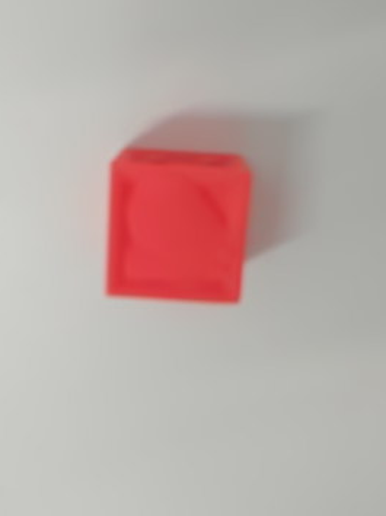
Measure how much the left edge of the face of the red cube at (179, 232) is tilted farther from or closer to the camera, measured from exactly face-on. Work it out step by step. Normal (right, down, forward): (0.04, 0.22, -0.98)
Result: 1° closer
